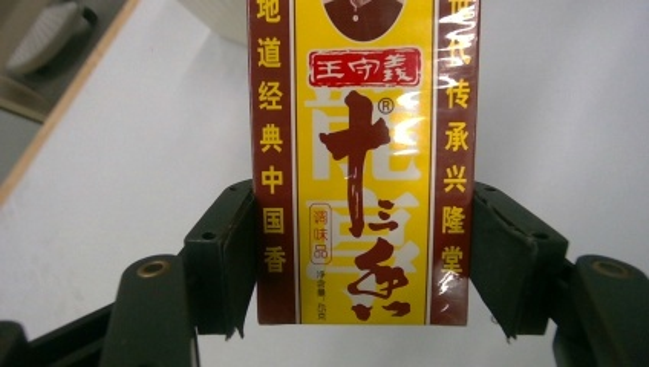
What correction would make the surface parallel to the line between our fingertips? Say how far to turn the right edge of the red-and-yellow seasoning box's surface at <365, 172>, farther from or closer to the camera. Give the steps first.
Normal (right, down, forward): [-0.06, 0.13, -0.99]
Line between the fingertips: [1.00, 0.00, 0.00]
Result: Turn it 3 degrees farther from the camera.
